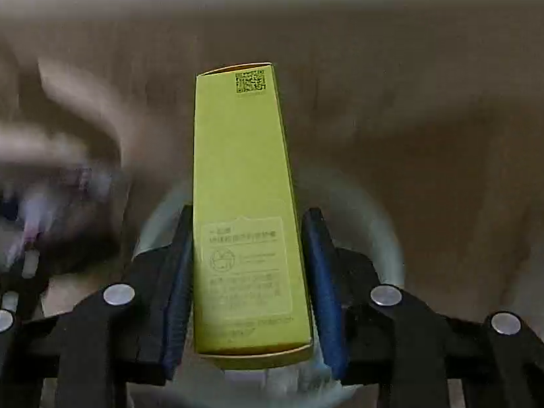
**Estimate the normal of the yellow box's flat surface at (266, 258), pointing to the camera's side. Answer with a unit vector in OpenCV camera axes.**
x=-0.08, y=-0.44, z=-0.89

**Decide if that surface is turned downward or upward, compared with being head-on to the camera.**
upward

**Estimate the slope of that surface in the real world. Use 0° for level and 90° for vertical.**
10°

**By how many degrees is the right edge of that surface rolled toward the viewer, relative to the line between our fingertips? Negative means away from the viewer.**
7

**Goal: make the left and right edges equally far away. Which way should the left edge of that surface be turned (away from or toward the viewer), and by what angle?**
turn it 6° toward the viewer

